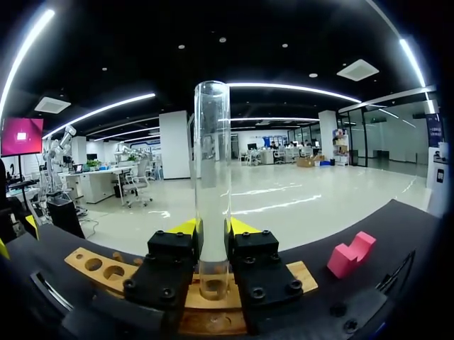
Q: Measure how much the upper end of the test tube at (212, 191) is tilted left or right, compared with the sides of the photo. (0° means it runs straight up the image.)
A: 1 deg right
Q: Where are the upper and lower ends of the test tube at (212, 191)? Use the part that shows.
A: (214, 81) and (212, 299)
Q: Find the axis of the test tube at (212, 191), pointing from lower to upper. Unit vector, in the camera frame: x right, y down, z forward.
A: x=0.01, y=-1.00, z=0.00
